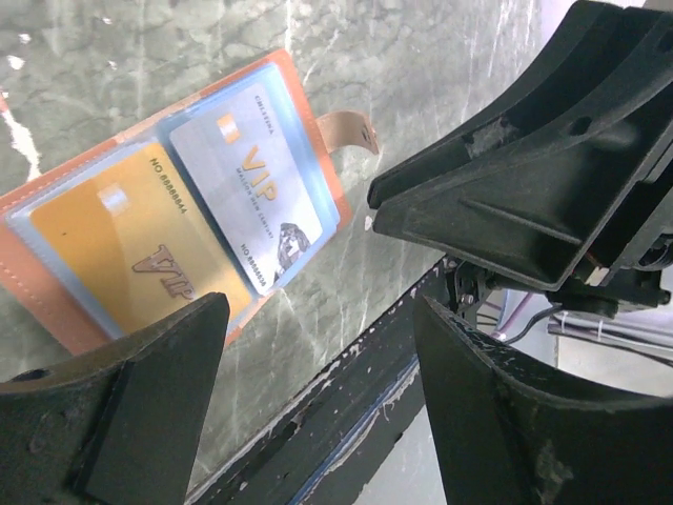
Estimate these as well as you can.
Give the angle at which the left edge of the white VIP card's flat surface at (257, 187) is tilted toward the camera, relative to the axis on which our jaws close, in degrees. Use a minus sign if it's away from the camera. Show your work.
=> Normal (right, down, forward): (0.76, 0.08, -0.64)
Line between the fingertips: (1.00, 0.00, -0.02)
Result: 51
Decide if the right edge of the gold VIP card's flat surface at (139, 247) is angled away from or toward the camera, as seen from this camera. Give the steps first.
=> Normal (right, down, forward): (0.73, 0.12, -0.67)
Result: away from the camera
